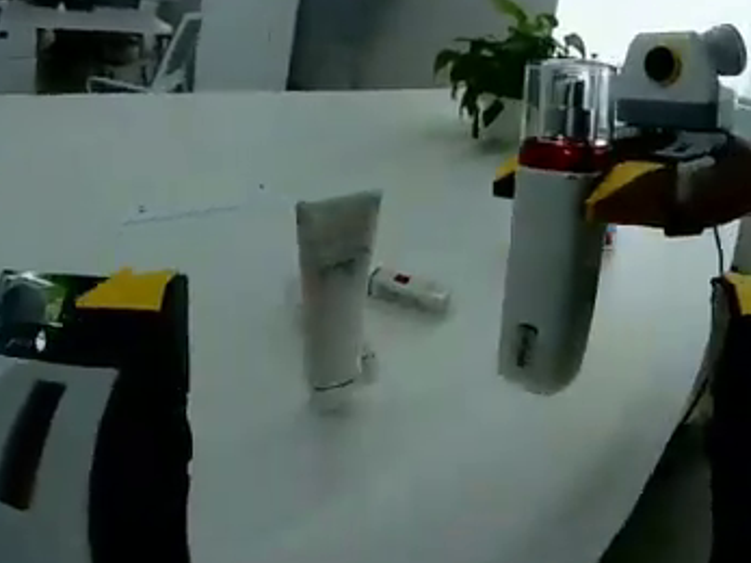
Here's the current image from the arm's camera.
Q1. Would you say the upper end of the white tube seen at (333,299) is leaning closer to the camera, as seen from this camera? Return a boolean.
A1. True

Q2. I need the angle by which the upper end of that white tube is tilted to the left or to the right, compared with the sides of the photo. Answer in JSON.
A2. {"direction": "right", "degrees": 1}

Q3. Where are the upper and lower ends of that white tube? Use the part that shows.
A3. (336,187) and (334,409)

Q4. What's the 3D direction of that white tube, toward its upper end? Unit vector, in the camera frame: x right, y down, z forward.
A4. (0.07, -0.82, -0.56)

